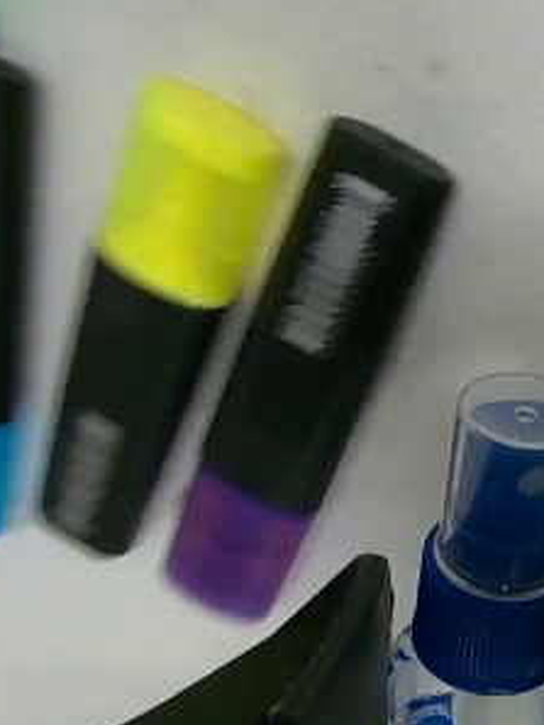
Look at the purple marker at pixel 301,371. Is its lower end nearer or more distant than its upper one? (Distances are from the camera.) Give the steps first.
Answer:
Ends: lower 203,604; upper 398,140
Axis, upper to lower (right, down, forward): [-0.32, 0.81, 0.49]
Result: More distant.
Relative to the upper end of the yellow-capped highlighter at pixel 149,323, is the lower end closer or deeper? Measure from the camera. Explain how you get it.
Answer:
Ends: lower 81,548; upper 219,98
Axis, upper to lower (right, down, forward): [-0.31, 0.77, 0.56]
Result: Deeper.
